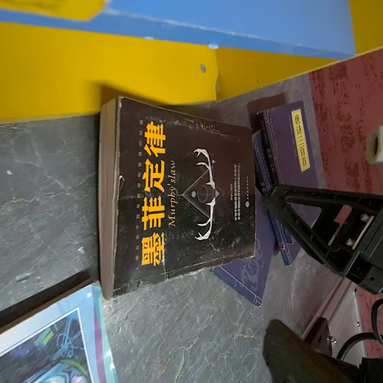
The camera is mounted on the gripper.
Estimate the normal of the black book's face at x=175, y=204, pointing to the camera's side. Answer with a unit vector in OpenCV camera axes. [0.77, 0.03, -0.63]
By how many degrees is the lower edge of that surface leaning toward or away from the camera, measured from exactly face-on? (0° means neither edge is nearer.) 5 degrees away from the camera
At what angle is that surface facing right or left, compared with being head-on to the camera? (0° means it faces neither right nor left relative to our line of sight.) 48 degrees right
